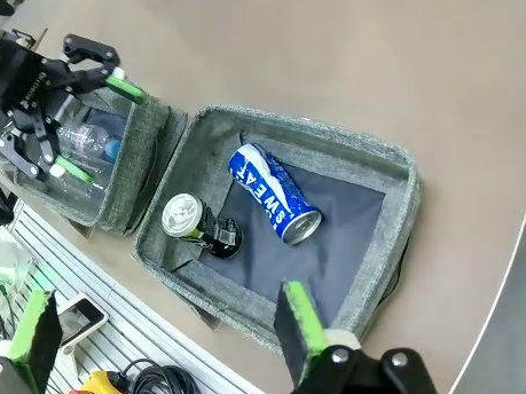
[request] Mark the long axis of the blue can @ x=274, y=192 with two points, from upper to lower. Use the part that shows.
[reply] x=239, y=148 and x=308, y=236
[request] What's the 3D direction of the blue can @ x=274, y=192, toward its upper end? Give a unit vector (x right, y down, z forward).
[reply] [-0.54, -0.72, 0.43]
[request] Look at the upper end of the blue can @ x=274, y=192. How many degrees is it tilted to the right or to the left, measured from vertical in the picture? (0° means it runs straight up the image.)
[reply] To the left by 38°
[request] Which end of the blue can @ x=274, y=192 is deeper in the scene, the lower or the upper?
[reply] The upper end
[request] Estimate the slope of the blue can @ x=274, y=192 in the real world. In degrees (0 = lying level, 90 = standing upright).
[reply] 4°
